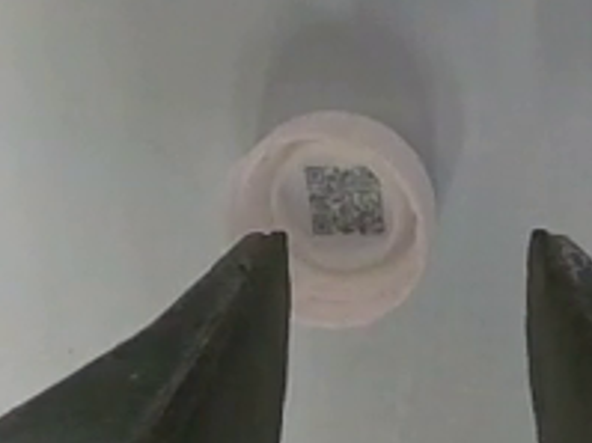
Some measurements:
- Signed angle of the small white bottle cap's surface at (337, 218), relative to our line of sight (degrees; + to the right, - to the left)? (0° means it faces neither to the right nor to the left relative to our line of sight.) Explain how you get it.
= Normal (right, down, forward): x=-0.33, y=0.42, z=-0.85
Result: -19
